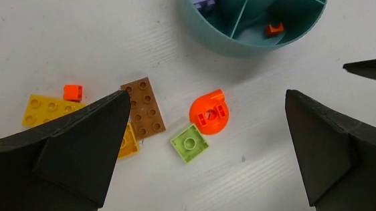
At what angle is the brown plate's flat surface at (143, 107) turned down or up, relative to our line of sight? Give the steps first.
Normal (right, down, forward): (0.07, 0.01, -1.00)
Result: 1 degree down
